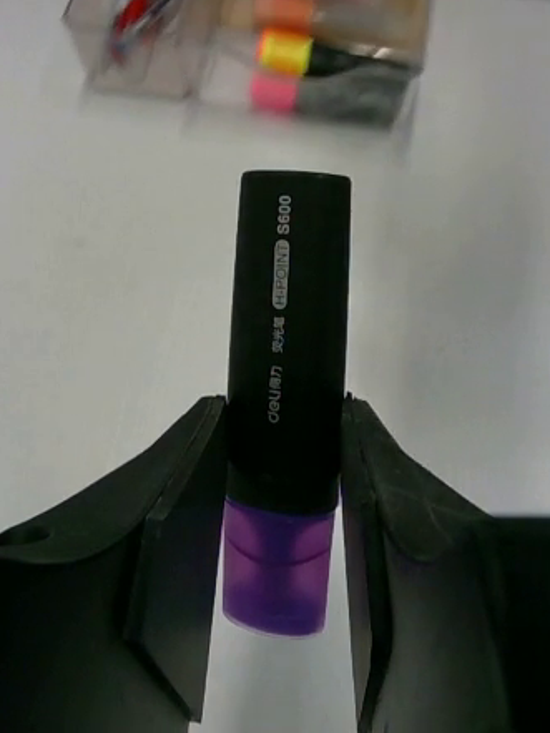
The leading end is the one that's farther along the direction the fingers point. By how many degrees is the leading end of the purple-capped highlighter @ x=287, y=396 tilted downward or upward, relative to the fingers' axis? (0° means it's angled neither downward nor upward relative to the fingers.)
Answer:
48° upward.
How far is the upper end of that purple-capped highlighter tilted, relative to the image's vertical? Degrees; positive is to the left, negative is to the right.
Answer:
-2
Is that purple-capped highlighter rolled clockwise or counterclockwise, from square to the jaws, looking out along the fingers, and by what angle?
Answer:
4° clockwise.
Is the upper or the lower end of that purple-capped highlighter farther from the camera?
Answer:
The lower end.
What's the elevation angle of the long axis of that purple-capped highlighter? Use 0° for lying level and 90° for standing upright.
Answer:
29°.
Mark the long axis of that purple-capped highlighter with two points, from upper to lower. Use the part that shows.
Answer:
x=295, y=172 and x=278, y=635
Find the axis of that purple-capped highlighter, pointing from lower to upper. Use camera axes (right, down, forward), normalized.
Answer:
(0.03, -0.98, -0.18)
